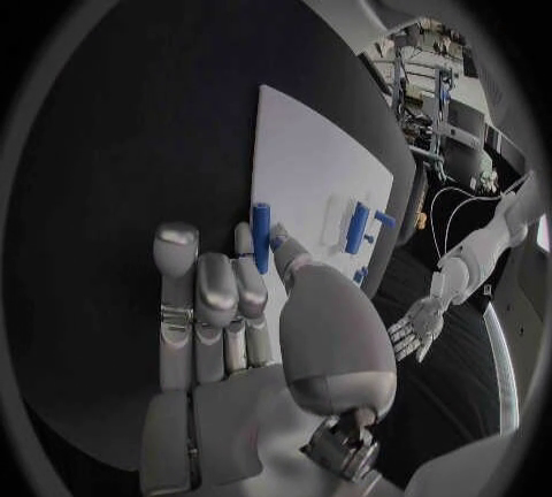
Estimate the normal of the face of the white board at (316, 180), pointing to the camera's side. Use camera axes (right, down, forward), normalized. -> x=0.57, y=0.39, z=-0.72
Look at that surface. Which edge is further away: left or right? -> right
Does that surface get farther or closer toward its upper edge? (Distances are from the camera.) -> closer
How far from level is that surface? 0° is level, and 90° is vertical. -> 1°
